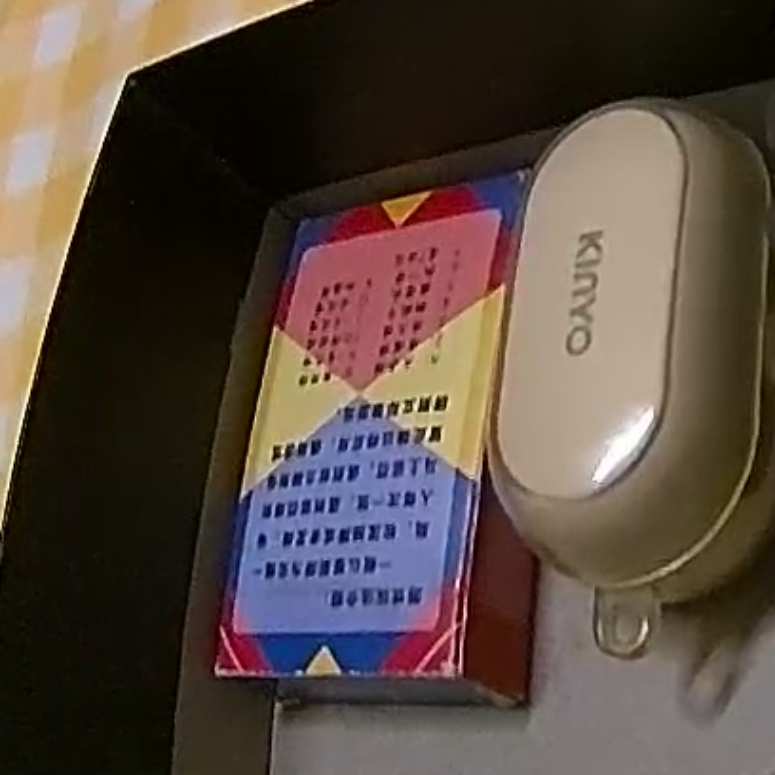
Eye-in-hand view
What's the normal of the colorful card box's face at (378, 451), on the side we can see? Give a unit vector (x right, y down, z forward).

(-0.63, -0.39, -0.67)

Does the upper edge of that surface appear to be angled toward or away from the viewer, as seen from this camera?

away

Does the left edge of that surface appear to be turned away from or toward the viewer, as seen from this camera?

away

